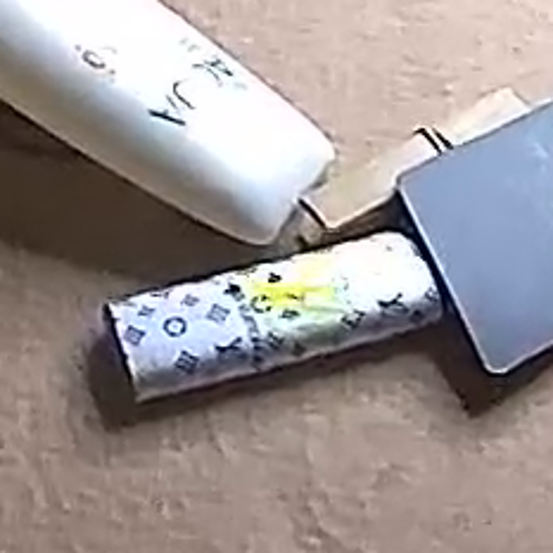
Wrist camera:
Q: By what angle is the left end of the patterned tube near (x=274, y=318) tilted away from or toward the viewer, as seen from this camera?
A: 11° toward the viewer
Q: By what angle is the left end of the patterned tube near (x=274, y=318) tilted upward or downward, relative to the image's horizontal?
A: 15° downward
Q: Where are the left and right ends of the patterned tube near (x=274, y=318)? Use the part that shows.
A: (x=113, y=359) and (x=435, y=274)
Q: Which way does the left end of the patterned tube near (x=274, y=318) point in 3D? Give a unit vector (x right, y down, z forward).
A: x=-0.95, y=0.24, z=-0.20
